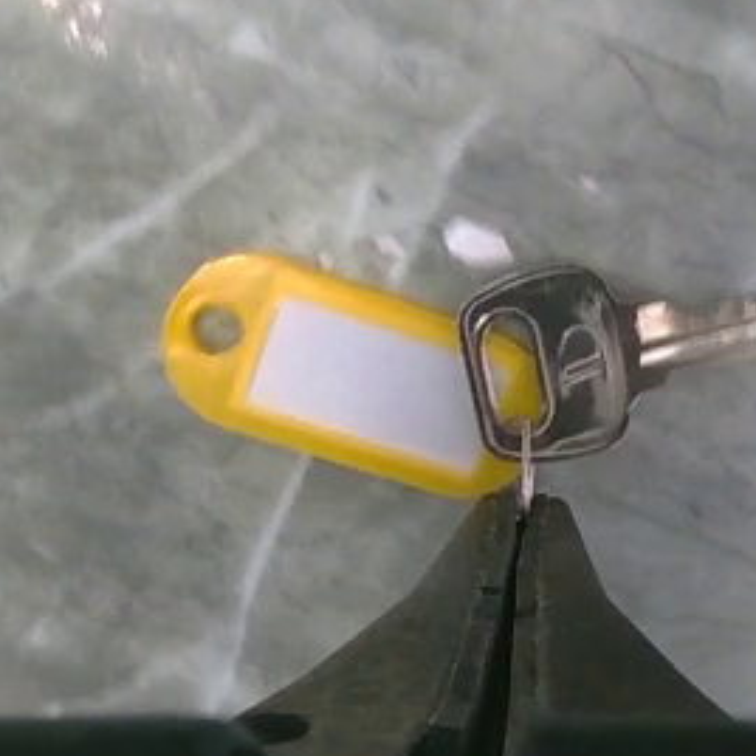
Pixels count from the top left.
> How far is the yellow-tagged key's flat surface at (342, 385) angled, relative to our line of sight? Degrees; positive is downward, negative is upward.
23
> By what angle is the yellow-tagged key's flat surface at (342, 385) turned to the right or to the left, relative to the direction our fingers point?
To the right by 9 degrees
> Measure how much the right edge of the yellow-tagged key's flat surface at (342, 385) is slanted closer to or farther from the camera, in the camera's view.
Closer to the camera by 3 degrees
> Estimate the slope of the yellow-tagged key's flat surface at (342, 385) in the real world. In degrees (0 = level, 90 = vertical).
3 degrees
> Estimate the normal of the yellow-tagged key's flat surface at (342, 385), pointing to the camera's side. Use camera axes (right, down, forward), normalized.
(-0.02, 0.39, -0.92)
